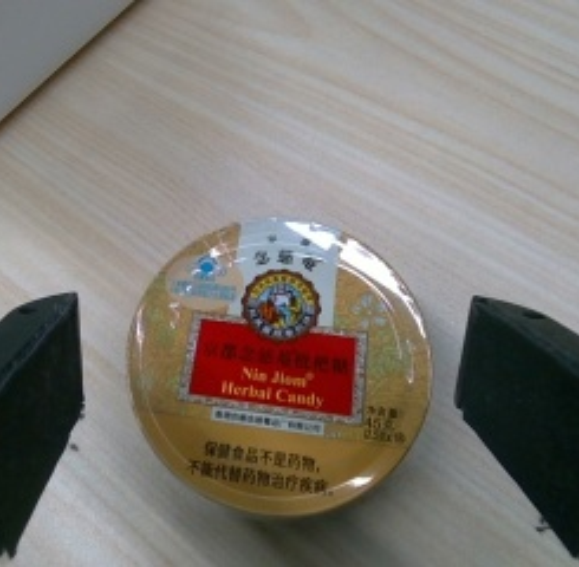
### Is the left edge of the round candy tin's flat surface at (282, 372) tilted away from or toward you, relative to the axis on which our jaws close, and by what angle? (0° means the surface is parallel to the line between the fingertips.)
Away by 4 degrees.

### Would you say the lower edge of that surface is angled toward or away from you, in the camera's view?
Toward.

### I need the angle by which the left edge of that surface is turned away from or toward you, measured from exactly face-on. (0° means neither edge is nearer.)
Toward by 3 degrees.

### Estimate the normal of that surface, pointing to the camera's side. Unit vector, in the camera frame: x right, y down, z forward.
x=0.07, y=-0.37, z=-0.93

